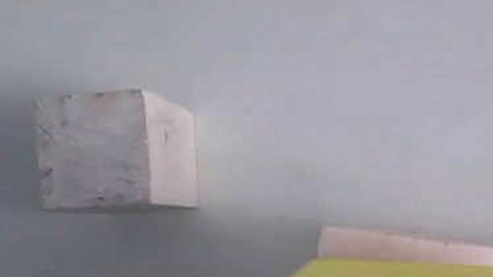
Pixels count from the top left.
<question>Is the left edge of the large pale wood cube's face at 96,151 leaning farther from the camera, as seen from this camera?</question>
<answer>yes</answer>
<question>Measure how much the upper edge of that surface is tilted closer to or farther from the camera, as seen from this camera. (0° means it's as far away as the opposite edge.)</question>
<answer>farther by 6 degrees</answer>
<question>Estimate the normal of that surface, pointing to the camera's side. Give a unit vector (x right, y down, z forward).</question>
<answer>(-0.34, -0.12, -0.93)</answer>
